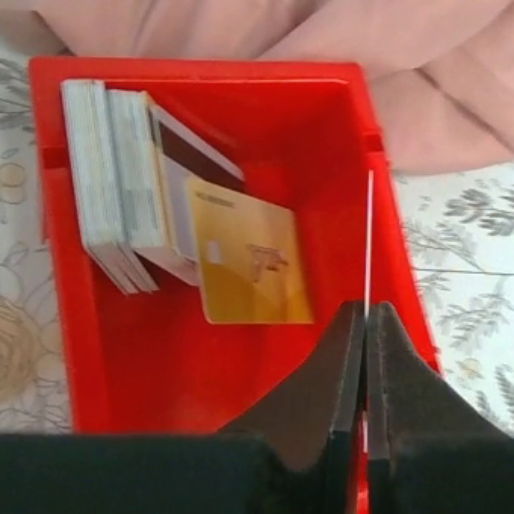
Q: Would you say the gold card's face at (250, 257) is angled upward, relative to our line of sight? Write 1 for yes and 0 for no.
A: 1
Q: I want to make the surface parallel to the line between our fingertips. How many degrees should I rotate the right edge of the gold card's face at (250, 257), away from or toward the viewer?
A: Turn it 67° toward the viewer
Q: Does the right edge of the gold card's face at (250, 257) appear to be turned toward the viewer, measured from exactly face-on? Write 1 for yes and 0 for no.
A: 0
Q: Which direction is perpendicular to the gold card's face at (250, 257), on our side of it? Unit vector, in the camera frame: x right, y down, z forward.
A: x=0.84, y=-0.22, z=-0.49
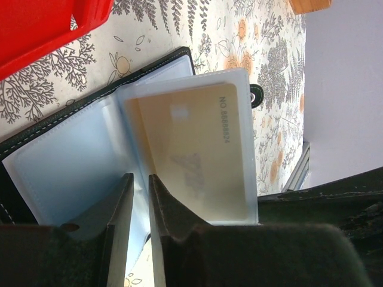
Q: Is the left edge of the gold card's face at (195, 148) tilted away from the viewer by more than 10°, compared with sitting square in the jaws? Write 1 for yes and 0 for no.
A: 1
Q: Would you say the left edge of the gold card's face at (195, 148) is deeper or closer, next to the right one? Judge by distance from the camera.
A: Deeper
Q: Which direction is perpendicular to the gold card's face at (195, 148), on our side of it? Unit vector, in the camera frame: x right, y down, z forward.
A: x=-0.20, y=0.48, z=-0.86
